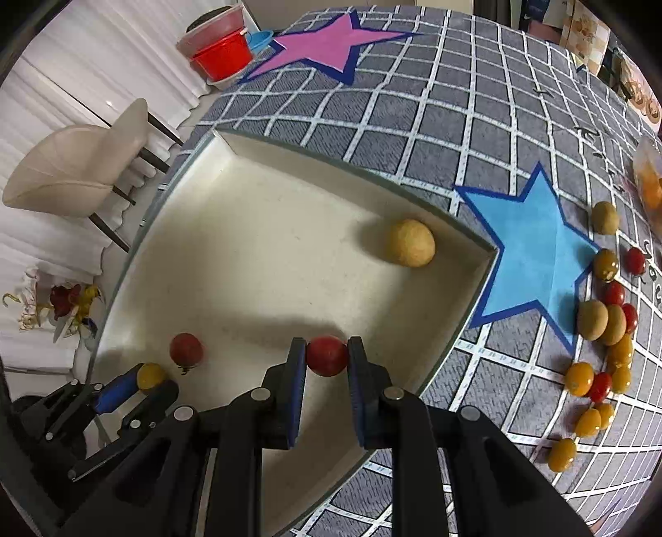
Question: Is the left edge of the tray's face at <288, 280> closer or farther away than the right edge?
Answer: farther away

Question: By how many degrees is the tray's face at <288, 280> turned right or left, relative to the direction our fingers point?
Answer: 16° left

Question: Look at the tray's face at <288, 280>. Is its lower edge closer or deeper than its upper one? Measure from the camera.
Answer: closer

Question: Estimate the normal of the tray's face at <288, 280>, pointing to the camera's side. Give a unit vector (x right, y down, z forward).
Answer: (-0.21, -0.26, -0.94)

